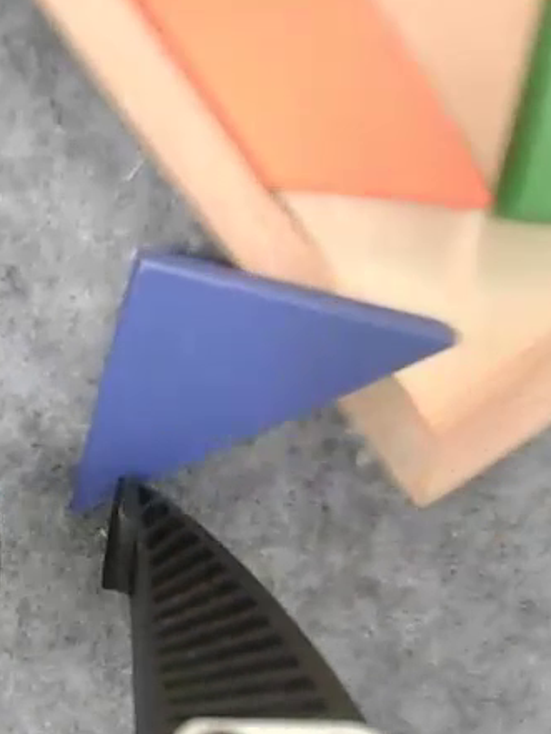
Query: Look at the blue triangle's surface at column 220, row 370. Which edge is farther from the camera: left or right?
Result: right
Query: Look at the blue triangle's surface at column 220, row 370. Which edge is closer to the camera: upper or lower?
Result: upper
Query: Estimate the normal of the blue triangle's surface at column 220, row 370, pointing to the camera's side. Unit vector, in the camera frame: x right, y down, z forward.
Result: [0.26, 0.41, -0.87]
